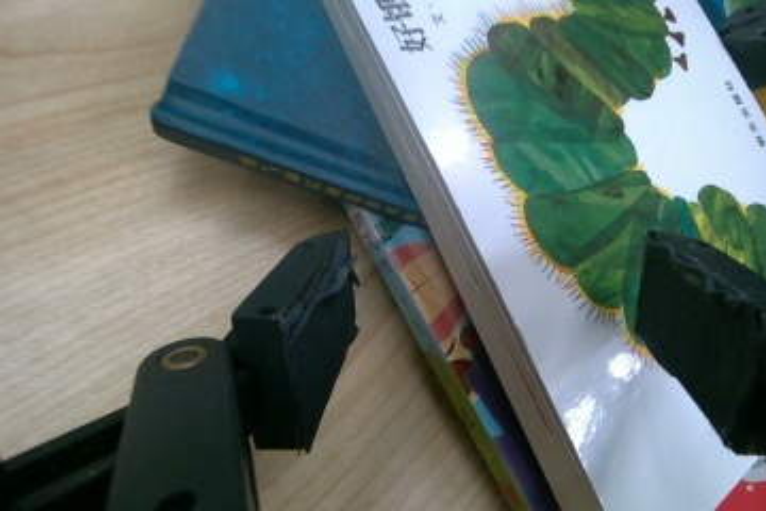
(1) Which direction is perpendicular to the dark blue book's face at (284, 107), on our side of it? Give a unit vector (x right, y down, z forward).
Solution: [0.26, -0.27, -0.93]
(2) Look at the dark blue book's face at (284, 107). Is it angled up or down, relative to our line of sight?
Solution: up
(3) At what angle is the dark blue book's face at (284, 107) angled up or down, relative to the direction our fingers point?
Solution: up by 36°
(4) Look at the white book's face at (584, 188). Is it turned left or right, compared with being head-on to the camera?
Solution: right
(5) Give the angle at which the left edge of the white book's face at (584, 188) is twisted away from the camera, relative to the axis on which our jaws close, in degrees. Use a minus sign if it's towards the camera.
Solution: -22
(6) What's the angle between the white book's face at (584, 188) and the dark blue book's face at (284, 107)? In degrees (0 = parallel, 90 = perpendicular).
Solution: 1°
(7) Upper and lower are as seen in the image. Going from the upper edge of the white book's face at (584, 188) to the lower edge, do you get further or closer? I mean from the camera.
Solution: closer
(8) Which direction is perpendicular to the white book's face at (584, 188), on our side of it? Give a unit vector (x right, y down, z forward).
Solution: [0.24, -0.25, -0.94]
